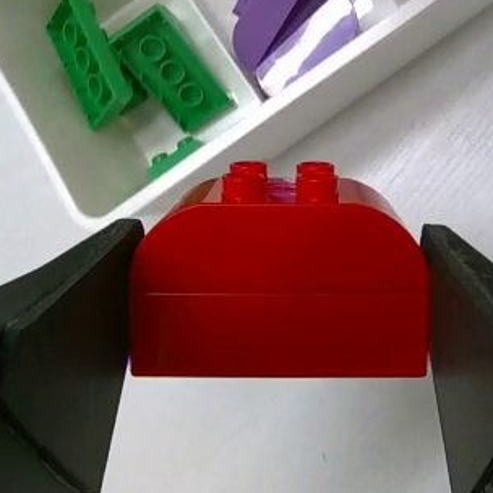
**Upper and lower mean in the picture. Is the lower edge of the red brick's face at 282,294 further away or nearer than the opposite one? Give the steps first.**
Normal (right, down, forward): (-0.09, 0.26, -0.96)
Result: further away

